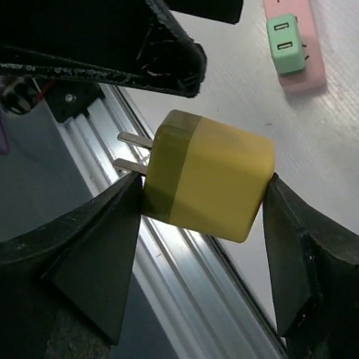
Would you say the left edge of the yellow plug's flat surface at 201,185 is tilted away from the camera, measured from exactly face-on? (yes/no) Yes.
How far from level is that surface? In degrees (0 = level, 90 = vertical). 33°.
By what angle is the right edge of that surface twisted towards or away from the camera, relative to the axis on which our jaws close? 6° towards the camera.
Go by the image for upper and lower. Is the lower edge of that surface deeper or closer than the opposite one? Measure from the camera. Deeper.
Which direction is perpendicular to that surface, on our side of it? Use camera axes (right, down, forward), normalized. [-0.20, 0.44, -0.87]
